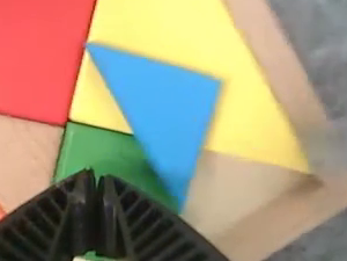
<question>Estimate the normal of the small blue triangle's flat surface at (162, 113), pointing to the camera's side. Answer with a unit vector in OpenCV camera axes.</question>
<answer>x=0.23, y=0.21, z=-0.95</answer>
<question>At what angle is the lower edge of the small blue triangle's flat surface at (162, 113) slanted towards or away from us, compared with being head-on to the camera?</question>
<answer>10 degrees away.</answer>
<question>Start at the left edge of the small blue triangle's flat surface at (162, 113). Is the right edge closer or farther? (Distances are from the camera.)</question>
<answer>Farther.</answer>
